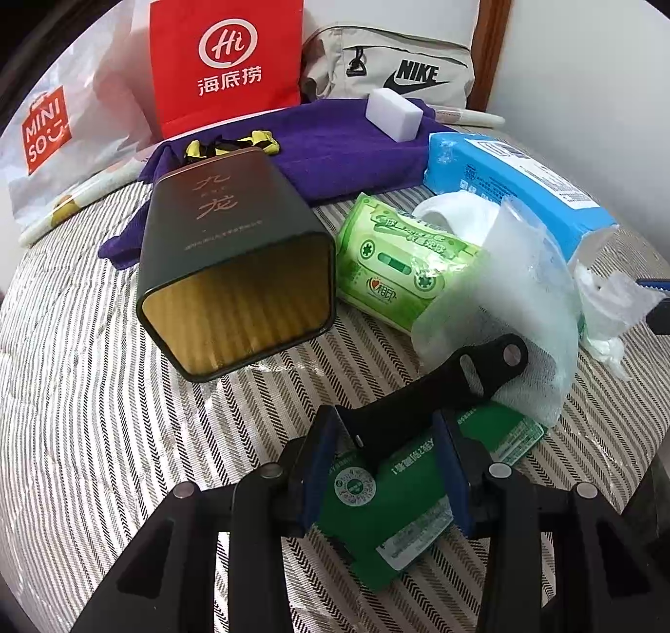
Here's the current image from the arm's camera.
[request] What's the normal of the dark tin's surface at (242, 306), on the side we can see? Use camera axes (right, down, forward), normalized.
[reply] x=0.43, y=0.70, z=-0.56
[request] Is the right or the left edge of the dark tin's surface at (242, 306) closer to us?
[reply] Left.
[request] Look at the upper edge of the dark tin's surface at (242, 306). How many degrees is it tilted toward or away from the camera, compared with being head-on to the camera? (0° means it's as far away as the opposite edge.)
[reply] Toward by 44 degrees.
